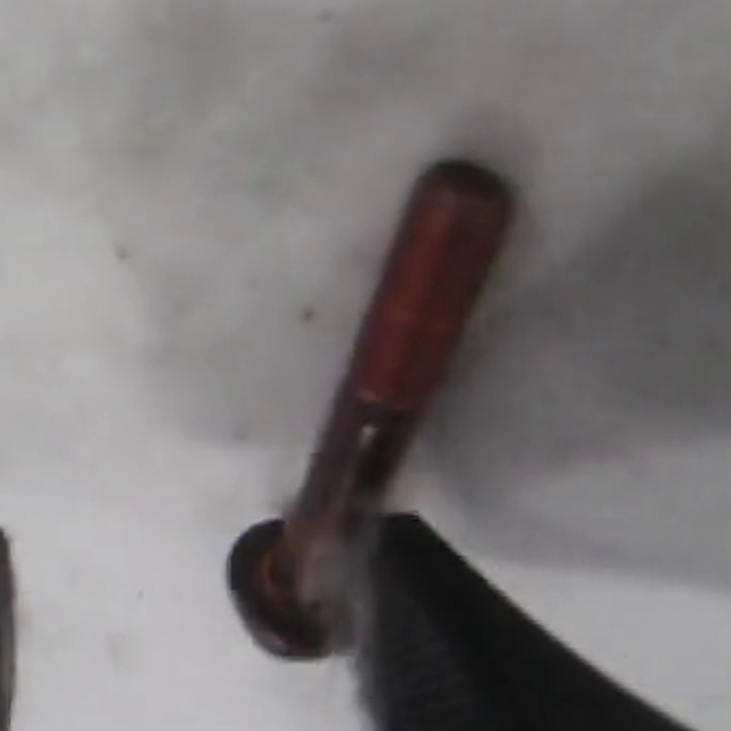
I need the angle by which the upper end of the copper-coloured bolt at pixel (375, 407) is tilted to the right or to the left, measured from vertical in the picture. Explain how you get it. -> Ends: upper (492, 171); lower (259, 644)
Result: To the right by 26 deg.
